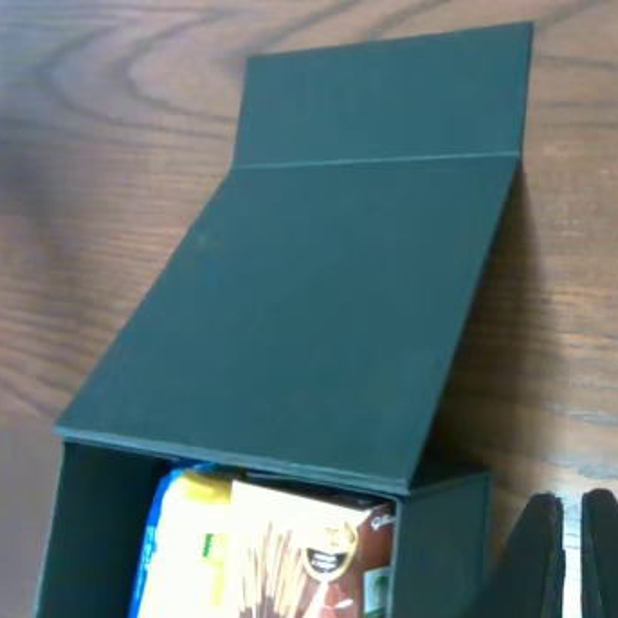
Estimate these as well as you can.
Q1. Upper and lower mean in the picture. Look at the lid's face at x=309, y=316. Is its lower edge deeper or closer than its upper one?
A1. closer

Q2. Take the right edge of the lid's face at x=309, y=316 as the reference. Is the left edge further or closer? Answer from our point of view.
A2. further

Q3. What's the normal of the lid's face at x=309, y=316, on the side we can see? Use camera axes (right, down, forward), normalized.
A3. (-0.53, -0.55, -0.64)

